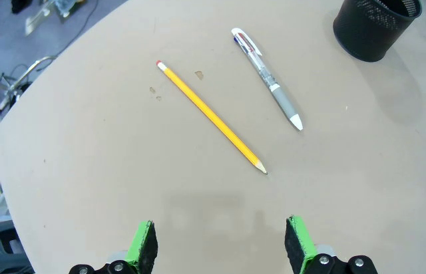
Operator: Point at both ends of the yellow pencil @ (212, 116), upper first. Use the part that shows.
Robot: (157, 61) and (267, 173)
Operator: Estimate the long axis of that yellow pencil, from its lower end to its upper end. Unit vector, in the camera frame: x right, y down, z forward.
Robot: x=-0.66, y=-0.70, z=0.27
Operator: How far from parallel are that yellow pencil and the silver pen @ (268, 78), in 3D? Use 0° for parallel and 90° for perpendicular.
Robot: 16 degrees
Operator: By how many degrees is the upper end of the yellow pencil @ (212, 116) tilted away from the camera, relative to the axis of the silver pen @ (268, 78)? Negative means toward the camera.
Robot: -1
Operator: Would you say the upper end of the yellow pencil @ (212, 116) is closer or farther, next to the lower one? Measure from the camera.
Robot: farther
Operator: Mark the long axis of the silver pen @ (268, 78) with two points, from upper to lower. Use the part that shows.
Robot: (234, 27) and (300, 130)
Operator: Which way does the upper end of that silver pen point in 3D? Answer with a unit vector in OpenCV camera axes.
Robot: x=-0.43, y=-0.86, z=0.27
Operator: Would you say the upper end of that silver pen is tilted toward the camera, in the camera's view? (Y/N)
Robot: N
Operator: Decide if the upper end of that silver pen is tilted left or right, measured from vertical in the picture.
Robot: left
